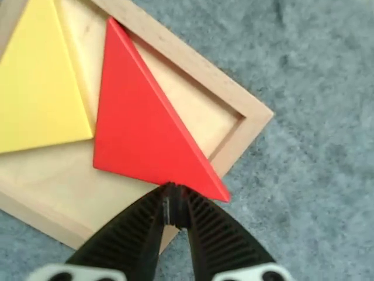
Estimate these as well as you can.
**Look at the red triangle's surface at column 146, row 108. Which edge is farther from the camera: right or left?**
the left edge

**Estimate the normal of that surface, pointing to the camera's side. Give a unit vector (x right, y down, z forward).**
[-0.13, 0.23, -0.96]

